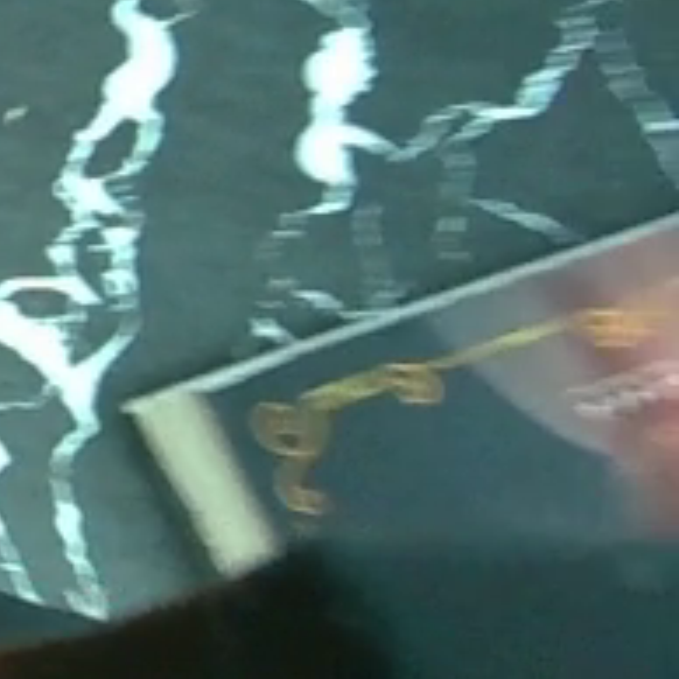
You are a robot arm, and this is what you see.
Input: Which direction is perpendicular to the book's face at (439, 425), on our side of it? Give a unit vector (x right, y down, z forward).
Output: (0.58, -0.16, -0.80)
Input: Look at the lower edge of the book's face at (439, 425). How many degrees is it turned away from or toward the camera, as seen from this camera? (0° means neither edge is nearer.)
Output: 9 deg toward the camera
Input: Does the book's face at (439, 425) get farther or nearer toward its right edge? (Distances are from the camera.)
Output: farther
